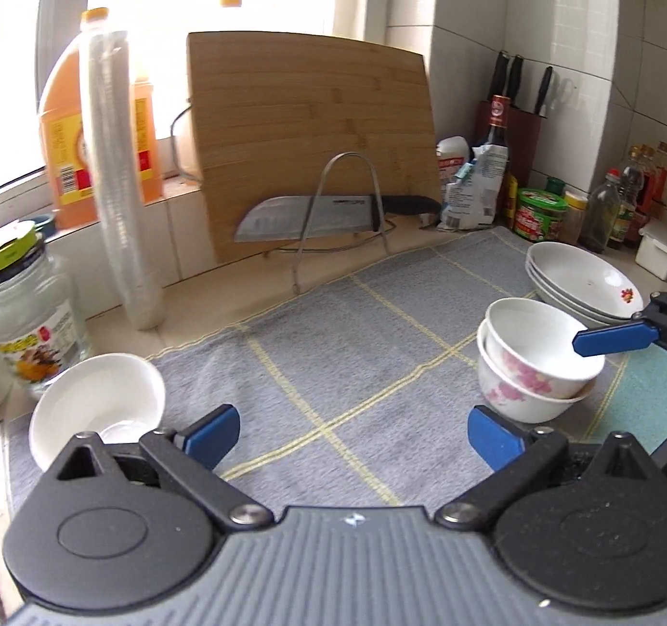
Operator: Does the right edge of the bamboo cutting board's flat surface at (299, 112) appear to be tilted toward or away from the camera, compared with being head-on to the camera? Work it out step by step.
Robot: Normal (right, down, forward): x=0.58, y=0.21, z=-0.79
Result: away from the camera
